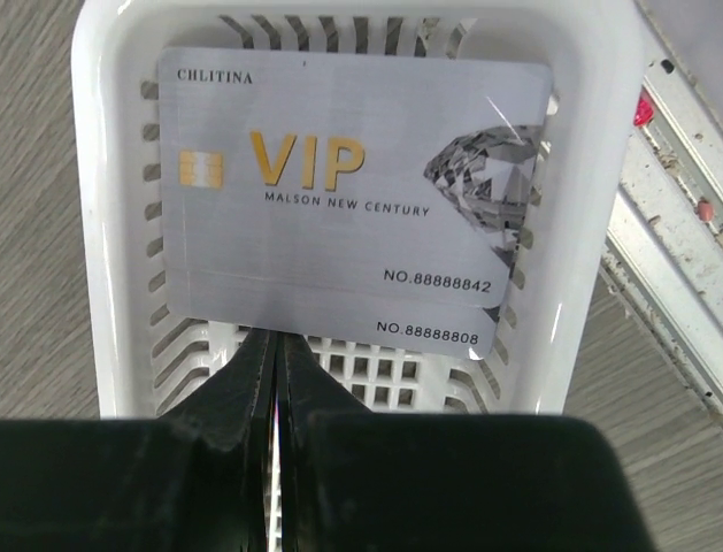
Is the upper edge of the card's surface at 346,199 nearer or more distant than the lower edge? nearer
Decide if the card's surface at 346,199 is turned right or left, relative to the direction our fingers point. left
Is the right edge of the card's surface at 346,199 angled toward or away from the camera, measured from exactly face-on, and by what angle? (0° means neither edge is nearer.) 0 degrees
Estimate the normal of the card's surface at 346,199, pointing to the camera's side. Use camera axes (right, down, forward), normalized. x=0.02, y=0.32, z=-0.95
